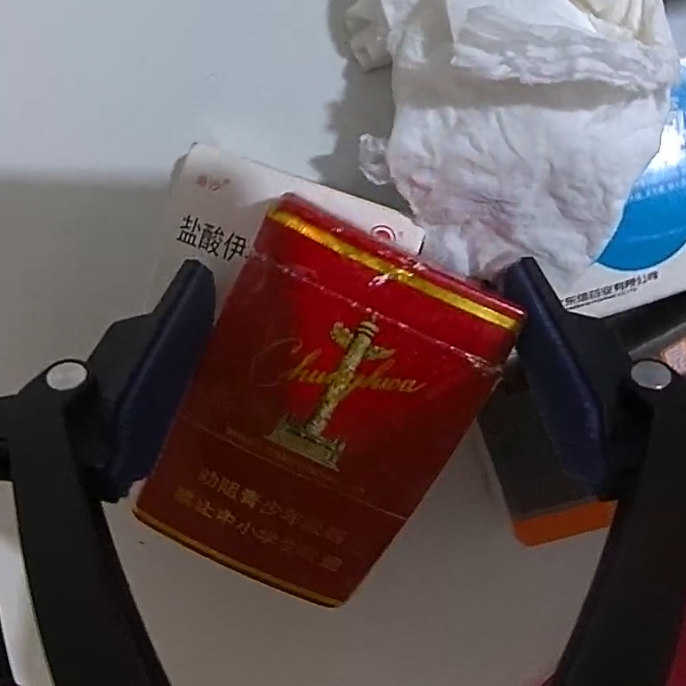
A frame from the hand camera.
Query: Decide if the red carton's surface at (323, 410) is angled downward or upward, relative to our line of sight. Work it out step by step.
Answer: Normal (right, down, forward): (-0.09, 0.28, -0.96)
Result: downward
